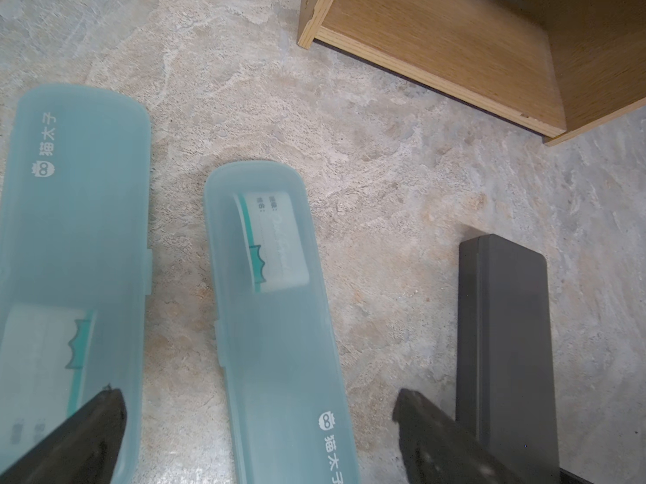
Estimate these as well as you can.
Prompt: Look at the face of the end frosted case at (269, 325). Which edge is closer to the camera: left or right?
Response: The left edge

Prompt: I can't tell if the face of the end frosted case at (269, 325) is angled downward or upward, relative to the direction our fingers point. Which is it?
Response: Upward

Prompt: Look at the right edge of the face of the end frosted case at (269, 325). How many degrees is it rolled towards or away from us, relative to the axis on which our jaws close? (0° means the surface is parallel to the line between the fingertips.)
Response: 19° away from us

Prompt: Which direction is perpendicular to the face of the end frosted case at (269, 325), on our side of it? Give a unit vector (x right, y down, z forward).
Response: [0.50, -0.21, -0.84]

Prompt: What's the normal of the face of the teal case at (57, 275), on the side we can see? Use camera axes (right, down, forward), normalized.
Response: [0.49, -0.19, -0.85]

